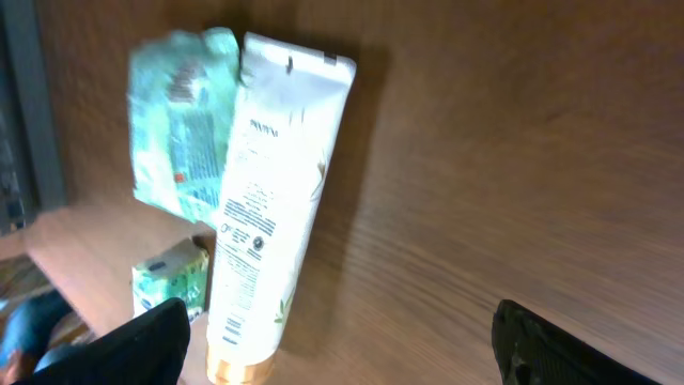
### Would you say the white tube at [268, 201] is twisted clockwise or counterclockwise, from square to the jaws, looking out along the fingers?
CW

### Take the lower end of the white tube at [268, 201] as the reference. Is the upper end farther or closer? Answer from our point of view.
Closer

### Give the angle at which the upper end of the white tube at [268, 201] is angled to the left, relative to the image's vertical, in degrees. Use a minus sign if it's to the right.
-11

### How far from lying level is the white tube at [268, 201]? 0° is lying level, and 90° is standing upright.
6°

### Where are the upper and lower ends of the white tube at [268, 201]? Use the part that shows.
[298, 44] and [237, 366]

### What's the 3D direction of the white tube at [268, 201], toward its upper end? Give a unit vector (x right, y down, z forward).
(0.24, -0.91, -0.33)

